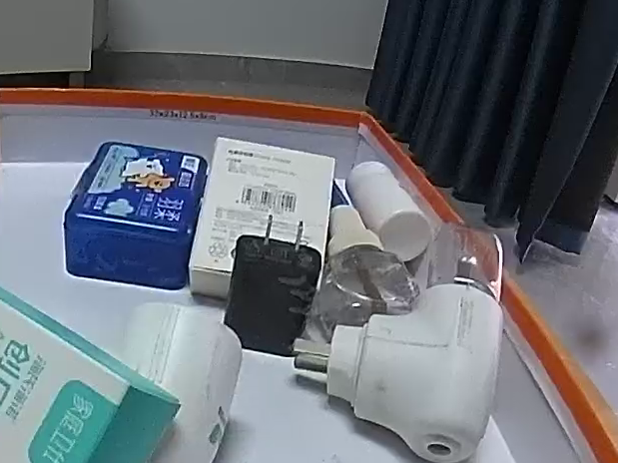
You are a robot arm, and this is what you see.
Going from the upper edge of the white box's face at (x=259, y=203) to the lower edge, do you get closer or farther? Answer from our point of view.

closer

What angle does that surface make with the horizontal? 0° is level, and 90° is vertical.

30 deg

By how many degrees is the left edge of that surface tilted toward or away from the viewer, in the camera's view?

toward the viewer by 6 deg

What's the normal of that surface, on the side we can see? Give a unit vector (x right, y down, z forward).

[0.15, -0.52, -0.84]

